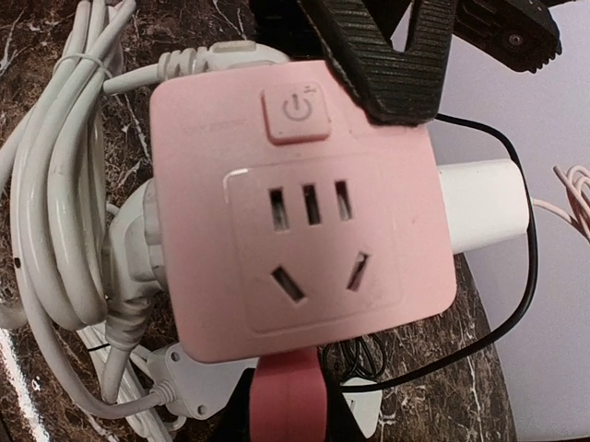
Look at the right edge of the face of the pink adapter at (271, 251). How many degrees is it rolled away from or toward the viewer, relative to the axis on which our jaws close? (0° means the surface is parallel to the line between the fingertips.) away by 5°
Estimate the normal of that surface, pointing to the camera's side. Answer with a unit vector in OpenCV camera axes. (0.11, -0.03, -0.99)
